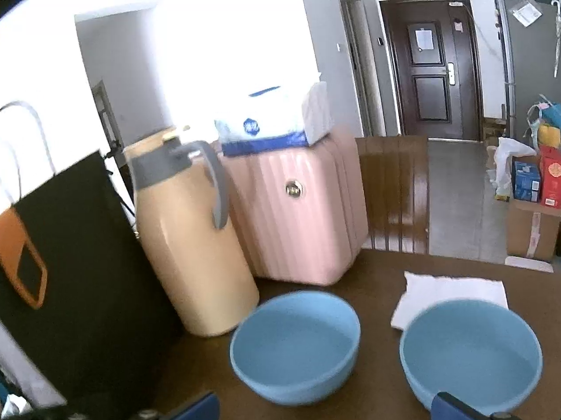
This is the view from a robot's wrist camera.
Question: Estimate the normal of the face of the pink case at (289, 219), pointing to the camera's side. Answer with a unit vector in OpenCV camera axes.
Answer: [-0.49, 0.43, -0.76]

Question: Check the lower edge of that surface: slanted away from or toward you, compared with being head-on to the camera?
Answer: away from me

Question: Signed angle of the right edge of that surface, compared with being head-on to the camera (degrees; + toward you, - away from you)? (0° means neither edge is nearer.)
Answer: 31

